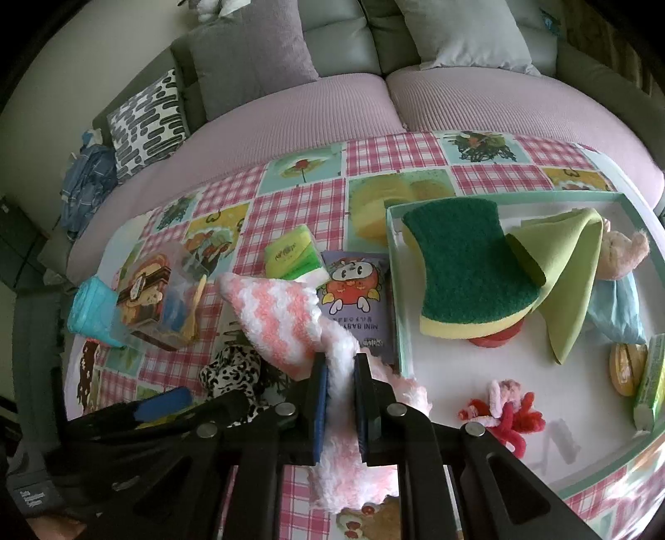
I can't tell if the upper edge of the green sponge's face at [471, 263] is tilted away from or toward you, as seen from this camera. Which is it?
Away from me
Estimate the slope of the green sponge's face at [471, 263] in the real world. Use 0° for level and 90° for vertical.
3 degrees
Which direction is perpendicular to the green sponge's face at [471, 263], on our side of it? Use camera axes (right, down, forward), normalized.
[-0.32, -0.57, -0.76]
